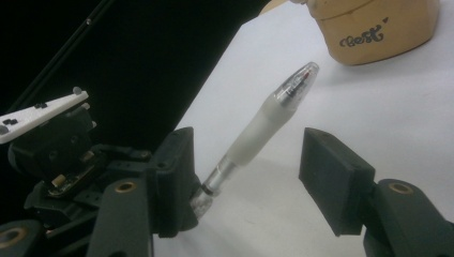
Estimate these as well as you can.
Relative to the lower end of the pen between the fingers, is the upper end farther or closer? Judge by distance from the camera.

Closer

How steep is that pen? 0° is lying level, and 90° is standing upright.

20 degrees

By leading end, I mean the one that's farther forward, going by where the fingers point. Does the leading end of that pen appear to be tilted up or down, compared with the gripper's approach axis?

Down

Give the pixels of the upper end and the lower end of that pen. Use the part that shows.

(x=317, y=65) and (x=190, y=211)

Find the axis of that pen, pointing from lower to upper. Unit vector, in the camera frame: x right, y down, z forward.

(0.43, -0.61, -0.67)

